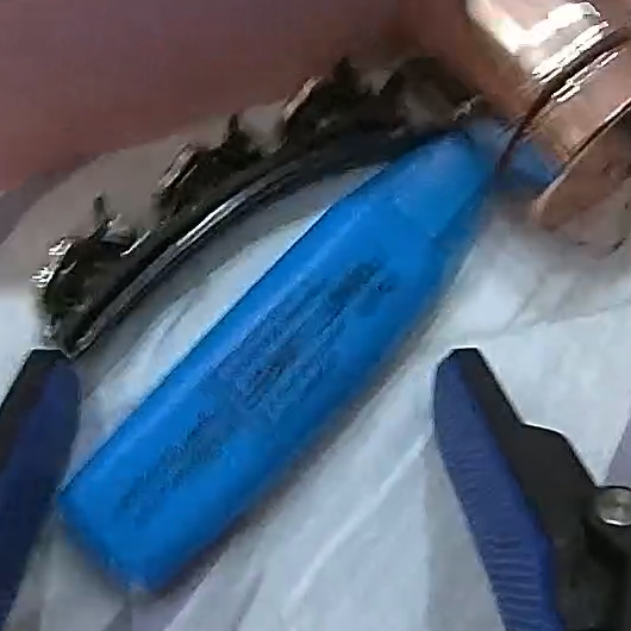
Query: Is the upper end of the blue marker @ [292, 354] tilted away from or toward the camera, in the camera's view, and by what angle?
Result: Away from the camera by 25 degrees.
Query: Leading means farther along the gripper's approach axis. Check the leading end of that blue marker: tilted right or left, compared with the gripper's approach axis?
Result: Right.
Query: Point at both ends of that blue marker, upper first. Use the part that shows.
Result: [481, 140] and [92, 556]
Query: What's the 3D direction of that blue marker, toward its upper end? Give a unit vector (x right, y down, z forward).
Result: x=0.62, y=-0.67, z=0.41
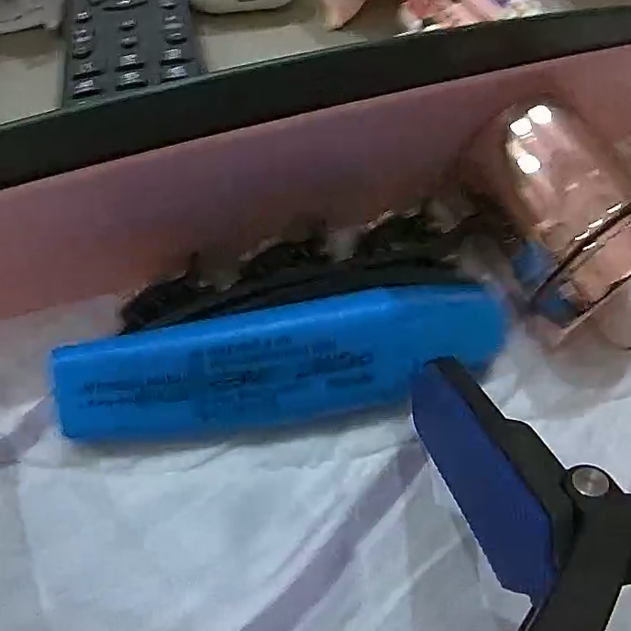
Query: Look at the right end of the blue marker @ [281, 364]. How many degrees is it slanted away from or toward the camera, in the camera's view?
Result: Away from the camera by 6 degrees.
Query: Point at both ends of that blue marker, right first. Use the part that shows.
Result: [503, 303] and [54, 405]
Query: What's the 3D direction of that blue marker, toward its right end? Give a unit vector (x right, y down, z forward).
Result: x=0.96, y=-0.22, z=0.16
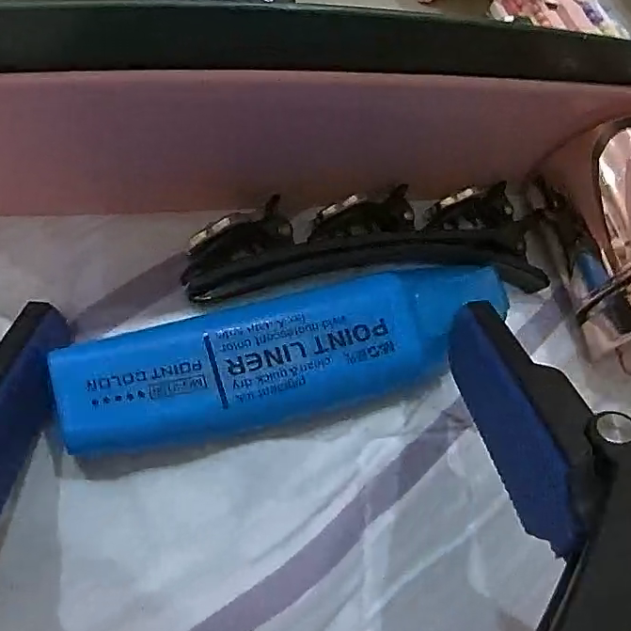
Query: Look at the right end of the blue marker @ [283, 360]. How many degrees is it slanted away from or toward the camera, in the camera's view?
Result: Away from the camera by 19 degrees.
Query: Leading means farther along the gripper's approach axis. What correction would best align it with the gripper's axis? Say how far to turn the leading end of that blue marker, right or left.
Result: Turn it left by 71 degrees.
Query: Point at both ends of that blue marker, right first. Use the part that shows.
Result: [503, 285] and [56, 413]
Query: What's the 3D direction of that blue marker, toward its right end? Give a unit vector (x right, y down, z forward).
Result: x=0.90, y=-0.25, z=0.35
